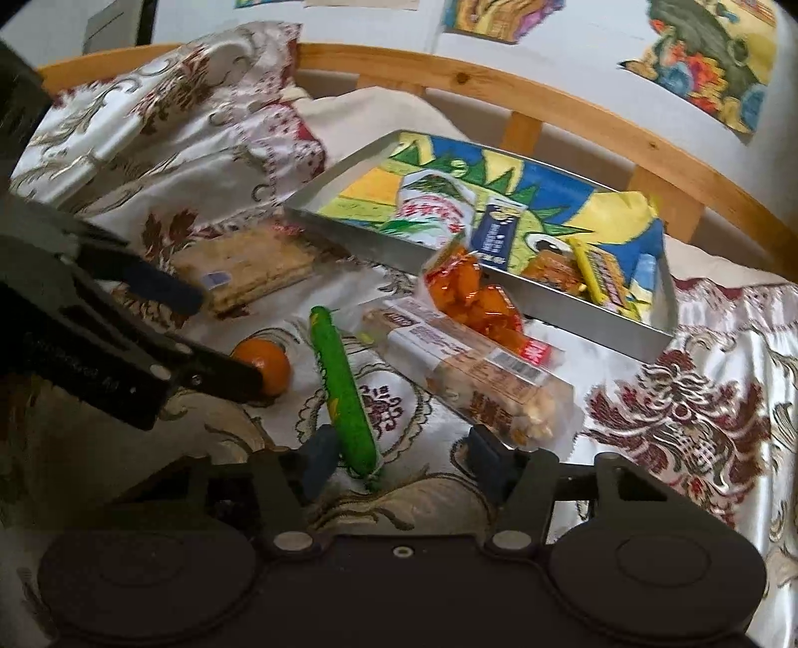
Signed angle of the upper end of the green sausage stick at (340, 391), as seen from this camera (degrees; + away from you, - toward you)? 48
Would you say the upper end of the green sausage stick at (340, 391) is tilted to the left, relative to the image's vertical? yes
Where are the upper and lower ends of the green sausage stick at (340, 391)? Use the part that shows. (316, 306) and (367, 476)
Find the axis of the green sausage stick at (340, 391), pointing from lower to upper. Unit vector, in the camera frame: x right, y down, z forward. [-0.32, -0.55, 0.78]
